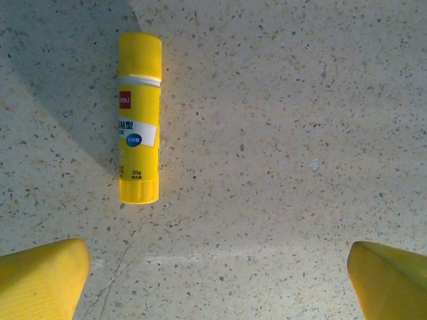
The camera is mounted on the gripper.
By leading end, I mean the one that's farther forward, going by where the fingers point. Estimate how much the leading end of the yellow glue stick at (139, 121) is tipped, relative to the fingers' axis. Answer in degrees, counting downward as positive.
-71
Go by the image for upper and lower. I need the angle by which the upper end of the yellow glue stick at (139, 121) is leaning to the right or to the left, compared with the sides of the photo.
left by 2°
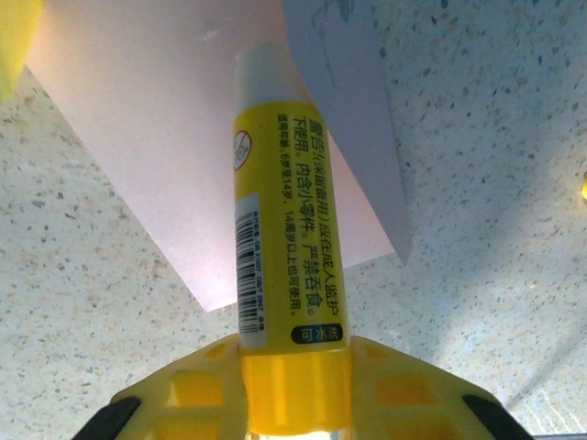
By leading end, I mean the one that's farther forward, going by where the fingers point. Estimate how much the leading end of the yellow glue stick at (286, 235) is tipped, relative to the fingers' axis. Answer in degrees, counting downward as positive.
-53
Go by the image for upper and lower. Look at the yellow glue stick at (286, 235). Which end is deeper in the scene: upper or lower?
upper
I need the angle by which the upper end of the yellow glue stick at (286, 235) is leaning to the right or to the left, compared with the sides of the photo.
left by 3°
